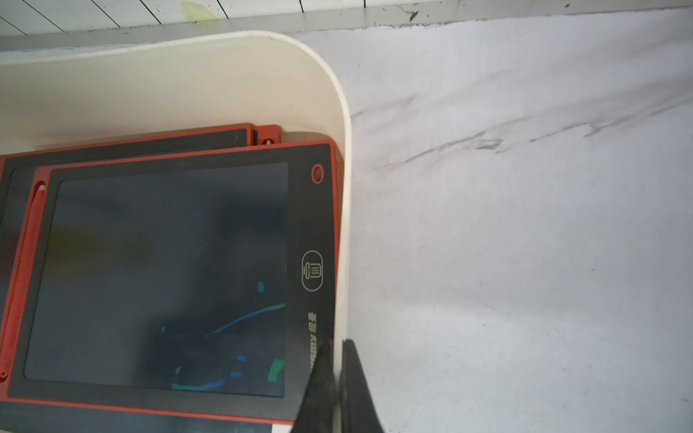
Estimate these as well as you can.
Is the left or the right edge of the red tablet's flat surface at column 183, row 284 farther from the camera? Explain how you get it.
Normal (right, down, forward): x=-0.10, y=-0.13, z=-0.99
Result: left
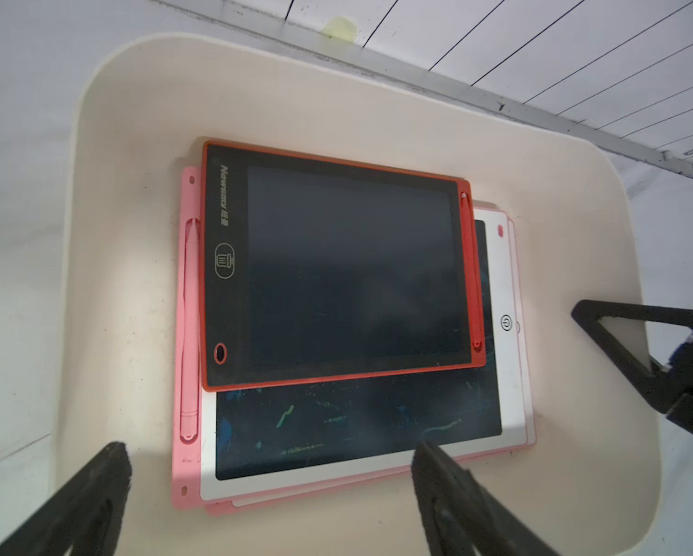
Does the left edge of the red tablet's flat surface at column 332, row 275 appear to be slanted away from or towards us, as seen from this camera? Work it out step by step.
Normal (right, down, forward): x=0.54, y=-0.11, z=-0.83
Result: towards
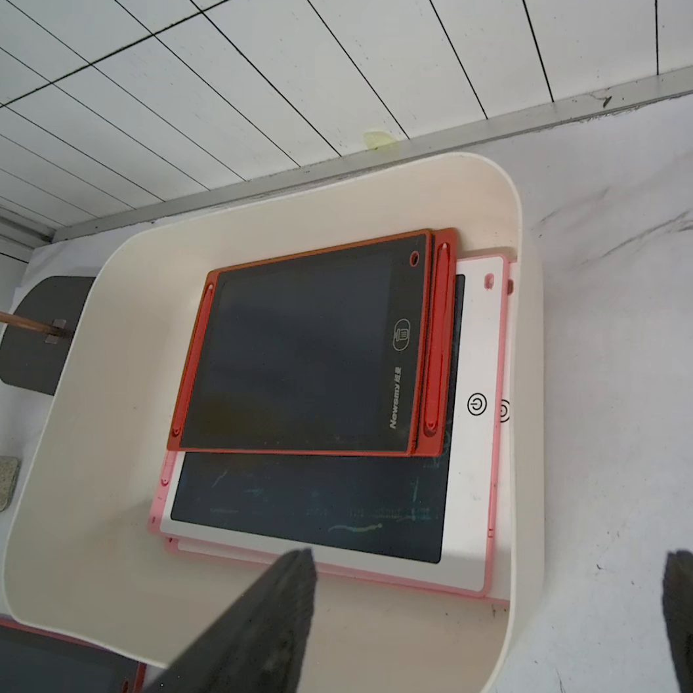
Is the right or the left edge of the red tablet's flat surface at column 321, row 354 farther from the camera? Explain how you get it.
Normal (right, down, forward): x=-0.63, y=-0.27, z=-0.73
Result: left
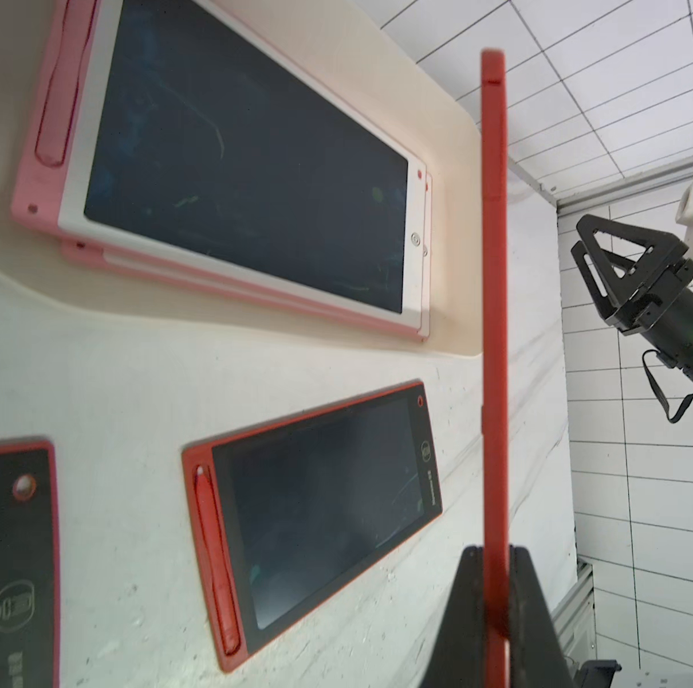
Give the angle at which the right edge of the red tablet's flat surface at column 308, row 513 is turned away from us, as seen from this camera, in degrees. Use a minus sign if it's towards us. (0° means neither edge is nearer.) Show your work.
Normal (right, down, forward): x=0.59, y=-0.09, z=-0.80
Result: 33
